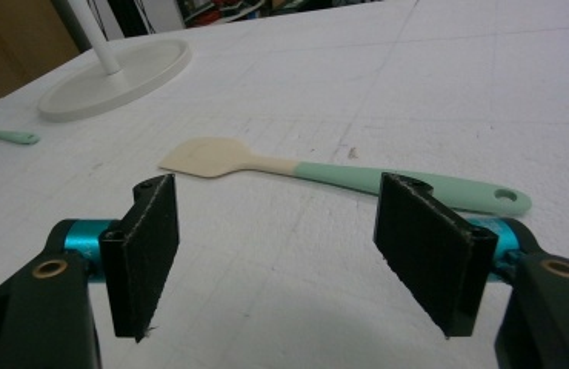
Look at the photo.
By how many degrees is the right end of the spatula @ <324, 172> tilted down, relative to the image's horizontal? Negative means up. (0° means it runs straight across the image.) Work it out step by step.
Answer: Ends: right <532, 200>; left <160, 150>
Result: 8
